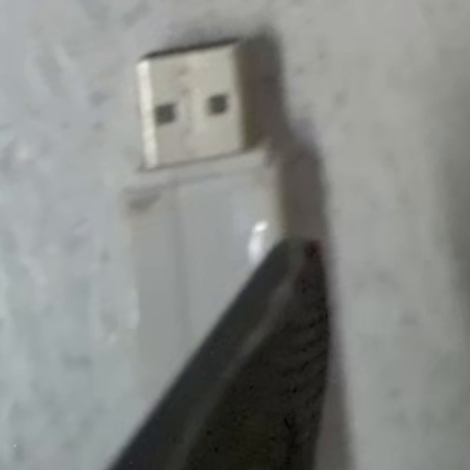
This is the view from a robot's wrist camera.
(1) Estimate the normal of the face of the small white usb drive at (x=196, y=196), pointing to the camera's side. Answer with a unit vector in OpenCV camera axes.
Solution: x=-0.15, y=0.34, z=-0.93
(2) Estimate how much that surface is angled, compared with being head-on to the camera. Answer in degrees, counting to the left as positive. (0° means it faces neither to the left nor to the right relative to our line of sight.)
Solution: 11
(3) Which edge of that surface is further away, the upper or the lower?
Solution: The lower edge.
